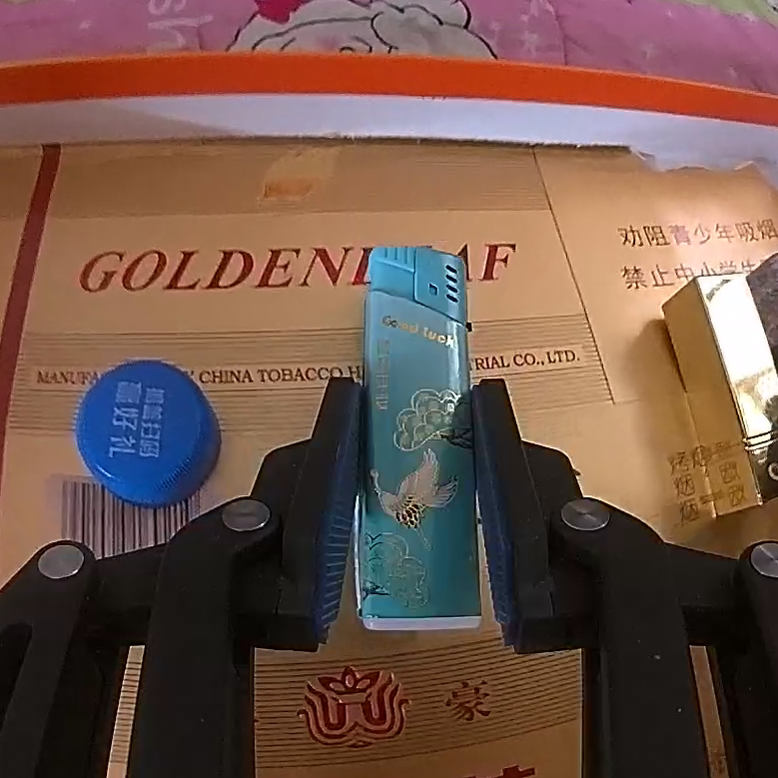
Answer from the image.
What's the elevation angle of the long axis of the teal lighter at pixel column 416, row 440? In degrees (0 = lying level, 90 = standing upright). 0 degrees
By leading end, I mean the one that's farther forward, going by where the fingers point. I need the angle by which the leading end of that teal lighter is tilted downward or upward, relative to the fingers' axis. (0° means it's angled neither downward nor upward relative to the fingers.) up by 41 degrees
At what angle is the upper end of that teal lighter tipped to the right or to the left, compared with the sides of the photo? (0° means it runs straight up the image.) 0 degrees
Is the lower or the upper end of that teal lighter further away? upper
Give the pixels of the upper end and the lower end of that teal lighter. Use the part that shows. column 417, row 248 and column 415, row 630
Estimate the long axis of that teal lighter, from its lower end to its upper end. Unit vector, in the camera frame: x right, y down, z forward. x=0.03, y=-0.94, z=0.33
